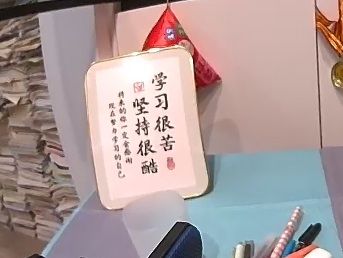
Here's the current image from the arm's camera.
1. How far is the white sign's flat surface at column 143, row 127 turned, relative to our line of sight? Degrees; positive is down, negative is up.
-6
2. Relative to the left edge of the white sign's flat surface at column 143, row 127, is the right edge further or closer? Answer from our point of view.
closer
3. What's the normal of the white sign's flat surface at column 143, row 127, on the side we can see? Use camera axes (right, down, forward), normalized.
x=-0.15, y=-0.10, z=-0.98
